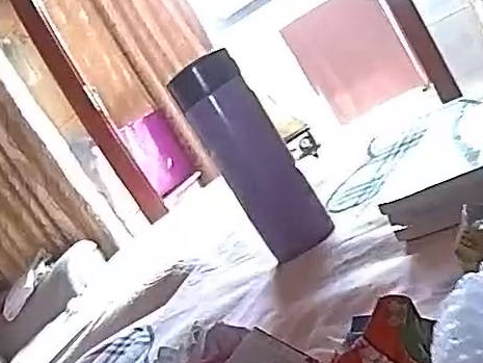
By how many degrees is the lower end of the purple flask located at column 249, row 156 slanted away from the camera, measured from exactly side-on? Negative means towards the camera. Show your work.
Ends: lower column 309, row 250; upper column 192, row 61
Axis, upper to lower (right, down, forward): (0.56, 0.83, 0.06)
Result: 2

